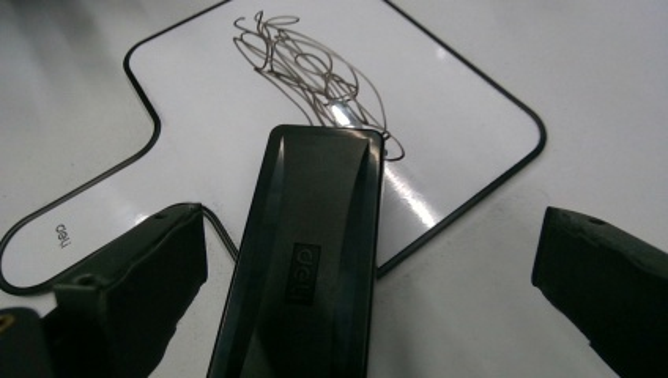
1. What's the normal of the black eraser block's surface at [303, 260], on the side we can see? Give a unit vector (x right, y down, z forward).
(-0.07, -0.45, -0.89)
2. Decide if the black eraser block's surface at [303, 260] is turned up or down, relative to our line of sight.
Up
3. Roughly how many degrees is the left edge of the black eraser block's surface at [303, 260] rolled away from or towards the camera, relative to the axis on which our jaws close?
Away by 5 degrees
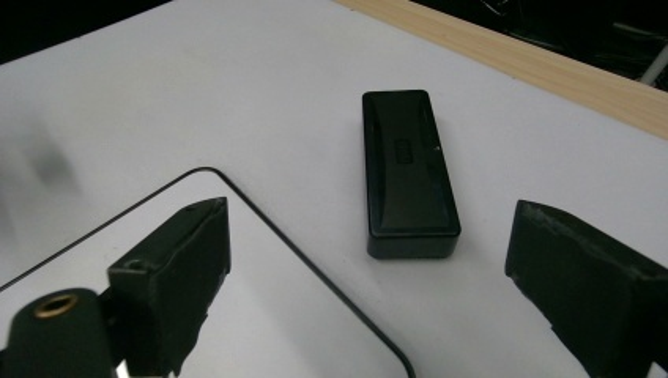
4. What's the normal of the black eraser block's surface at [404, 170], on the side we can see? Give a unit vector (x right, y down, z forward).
(-0.05, -0.60, -0.80)
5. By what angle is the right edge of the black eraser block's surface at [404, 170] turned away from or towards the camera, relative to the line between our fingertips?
Towards by 3 degrees
